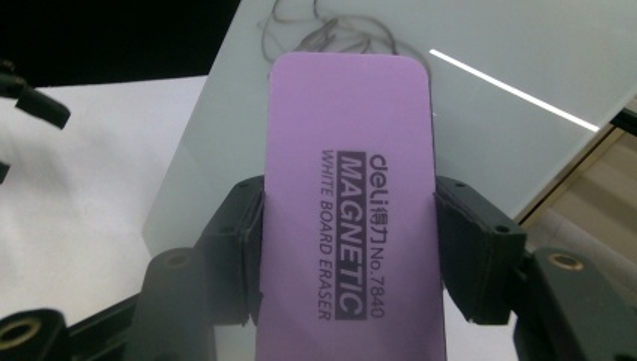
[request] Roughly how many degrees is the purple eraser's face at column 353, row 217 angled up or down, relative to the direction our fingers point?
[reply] Up by 27 deg
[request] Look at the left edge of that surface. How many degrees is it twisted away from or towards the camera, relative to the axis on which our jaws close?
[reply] Away from the camera by 2 deg
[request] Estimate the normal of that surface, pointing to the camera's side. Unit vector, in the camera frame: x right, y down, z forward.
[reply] (-0.03, -0.16, -0.99)
